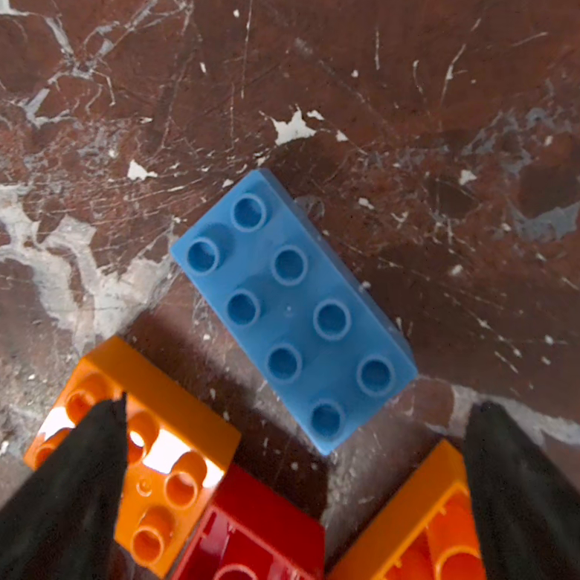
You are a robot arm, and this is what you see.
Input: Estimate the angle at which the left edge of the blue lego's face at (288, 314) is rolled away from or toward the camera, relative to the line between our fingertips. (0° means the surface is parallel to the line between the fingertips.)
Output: away by 5 degrees
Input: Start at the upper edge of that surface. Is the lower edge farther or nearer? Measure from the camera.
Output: farther
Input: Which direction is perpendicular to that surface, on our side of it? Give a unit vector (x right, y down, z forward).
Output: [-0.08, 0.19, -0.98]
